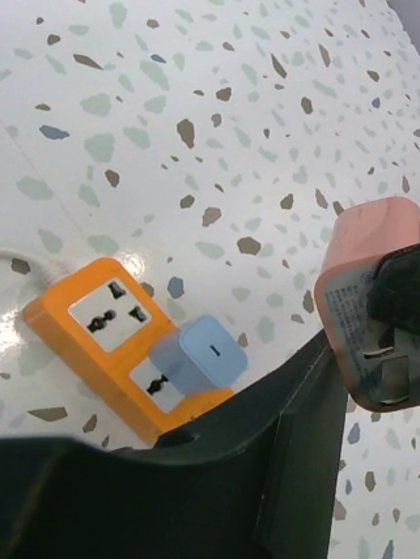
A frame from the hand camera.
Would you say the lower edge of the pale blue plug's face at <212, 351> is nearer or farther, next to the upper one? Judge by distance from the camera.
nearer

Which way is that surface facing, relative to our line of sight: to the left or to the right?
right

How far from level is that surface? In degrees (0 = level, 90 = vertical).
1 degree

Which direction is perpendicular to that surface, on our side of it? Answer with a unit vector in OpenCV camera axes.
(0.43, -0.24, -0.87)

